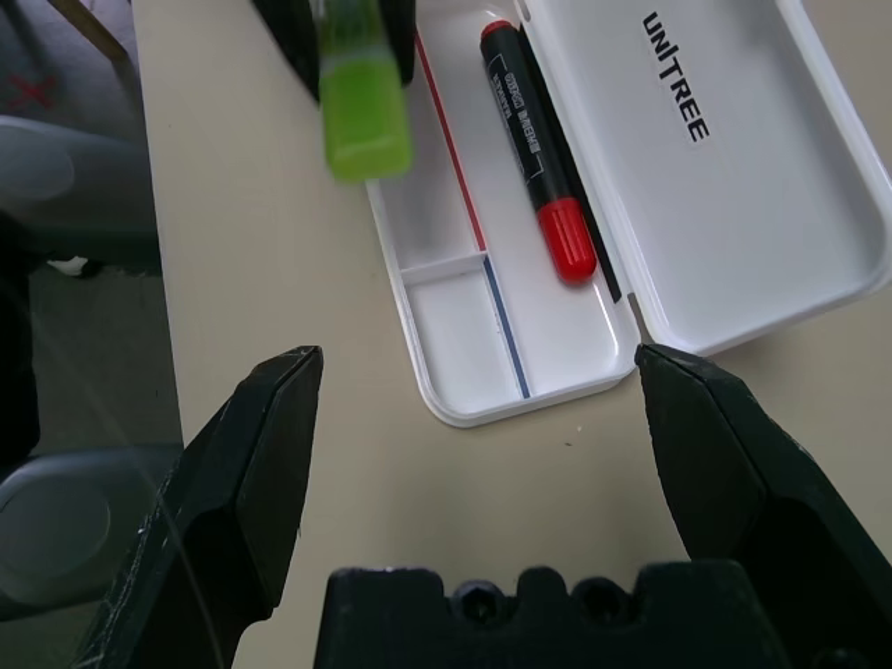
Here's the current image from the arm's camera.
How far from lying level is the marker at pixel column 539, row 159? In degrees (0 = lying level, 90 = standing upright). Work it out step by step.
Ends: upper column 490, row 23; lower column 583, row 282
Axis, lower to upper (right, down, forward): [-0.27, -0.94, 0.21]
Up: [0.04, -0.24, -0.97]
Result: 1 degree.

